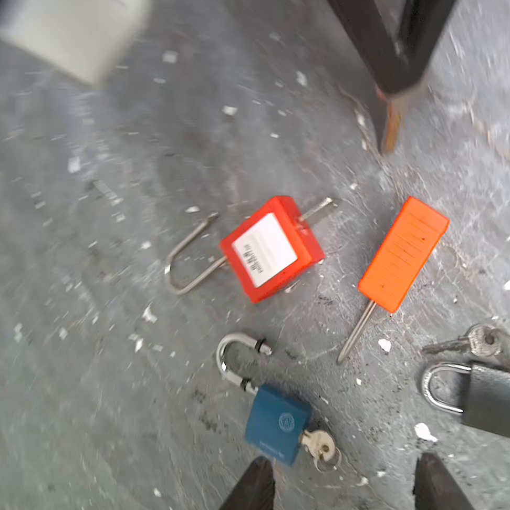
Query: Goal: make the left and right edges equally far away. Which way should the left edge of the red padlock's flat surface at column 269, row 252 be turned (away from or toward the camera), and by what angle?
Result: turn it 30° toward the camera
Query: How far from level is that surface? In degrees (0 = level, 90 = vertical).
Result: 1°
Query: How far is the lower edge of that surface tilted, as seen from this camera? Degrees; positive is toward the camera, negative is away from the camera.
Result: -8
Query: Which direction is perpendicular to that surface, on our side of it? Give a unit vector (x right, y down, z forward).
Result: x=-0.53, y=0.12, z=-0.84
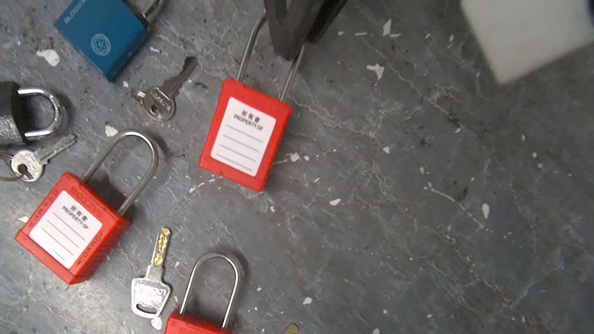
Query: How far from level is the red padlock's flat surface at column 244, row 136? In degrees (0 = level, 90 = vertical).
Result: 2°
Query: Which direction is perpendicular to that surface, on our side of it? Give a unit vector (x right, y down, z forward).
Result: x=0.23, y=-0.19, z=-0.96
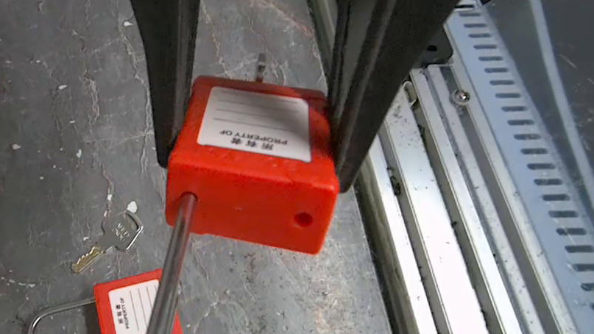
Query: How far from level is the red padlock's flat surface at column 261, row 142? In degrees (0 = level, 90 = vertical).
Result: 23°
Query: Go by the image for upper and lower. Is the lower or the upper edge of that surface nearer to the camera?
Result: lower
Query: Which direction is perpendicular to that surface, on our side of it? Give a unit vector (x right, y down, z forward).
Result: x=0.18, y=-0.79, z=-0.59
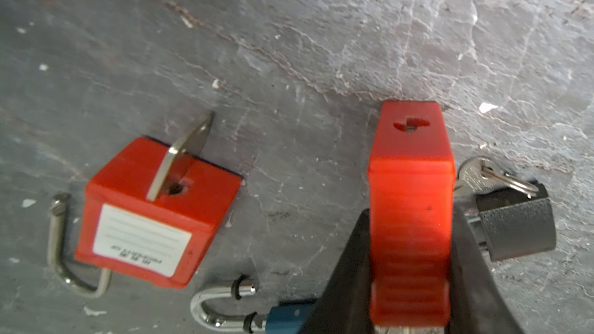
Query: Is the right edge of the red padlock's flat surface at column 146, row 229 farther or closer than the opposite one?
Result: closer
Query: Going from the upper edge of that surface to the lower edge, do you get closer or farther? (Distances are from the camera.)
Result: farther
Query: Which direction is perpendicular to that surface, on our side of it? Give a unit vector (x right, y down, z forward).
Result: x=-0.28, y=0.72, z=-0.64
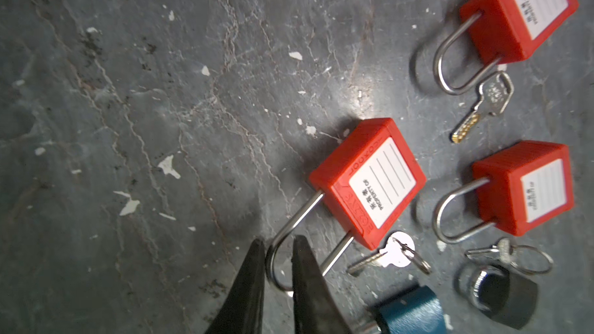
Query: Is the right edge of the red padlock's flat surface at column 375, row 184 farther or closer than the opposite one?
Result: farther
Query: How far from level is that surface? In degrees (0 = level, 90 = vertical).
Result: 9°
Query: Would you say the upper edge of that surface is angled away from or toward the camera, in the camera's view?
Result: toward
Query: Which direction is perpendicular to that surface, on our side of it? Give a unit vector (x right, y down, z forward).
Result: x=0.38, y=0.14, z=-0.92
